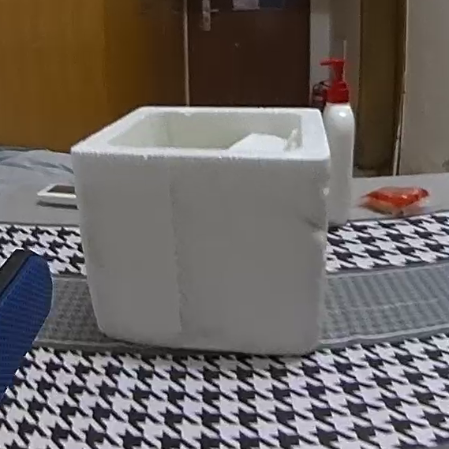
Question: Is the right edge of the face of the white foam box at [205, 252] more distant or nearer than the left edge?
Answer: Nearer.

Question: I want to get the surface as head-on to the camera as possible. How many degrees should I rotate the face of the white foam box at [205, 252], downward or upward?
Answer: Turn it 27 degrees up.

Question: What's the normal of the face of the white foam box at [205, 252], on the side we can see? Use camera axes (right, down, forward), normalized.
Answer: [-0.13, 0.41, -0.91]

